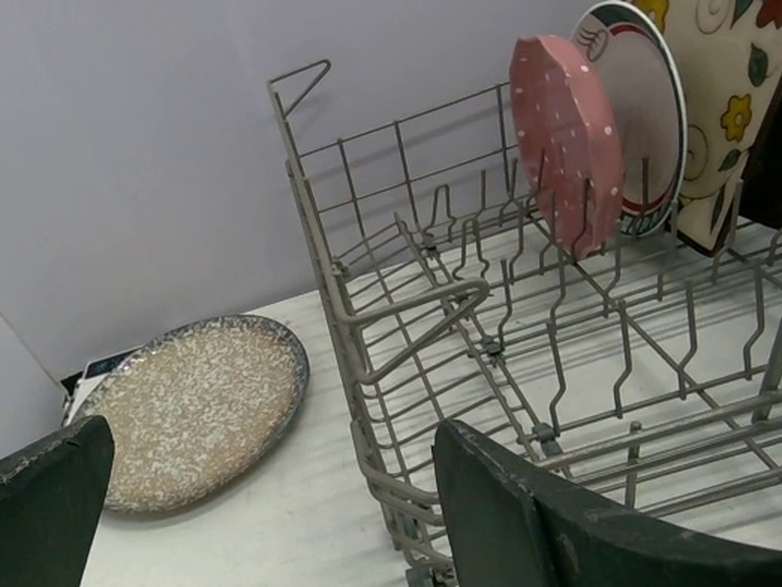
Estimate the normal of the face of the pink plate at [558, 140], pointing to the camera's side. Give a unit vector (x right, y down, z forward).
(-0.95, 0.32, 0.01)
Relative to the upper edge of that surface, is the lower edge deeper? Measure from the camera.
Yep.
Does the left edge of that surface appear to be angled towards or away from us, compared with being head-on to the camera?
Away.
